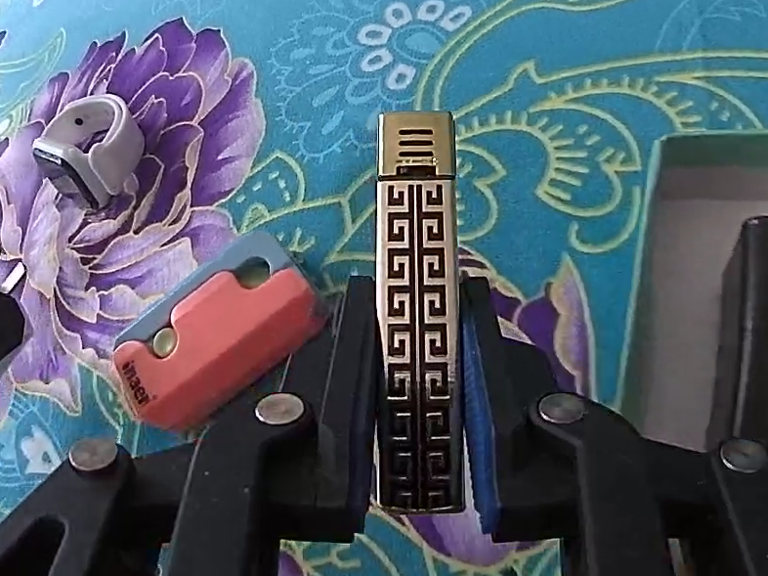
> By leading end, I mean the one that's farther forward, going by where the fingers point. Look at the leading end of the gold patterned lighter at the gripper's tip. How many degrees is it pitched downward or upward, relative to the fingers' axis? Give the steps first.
Ends: upper <413, 112>; lower <429, 512>
Axis, lower to upper (right, down, forward): x=-0.02, y=-0.98, z=0.18
Fingers: x=0.04, y=-0.48, z=0.87
Result: 51 deg up
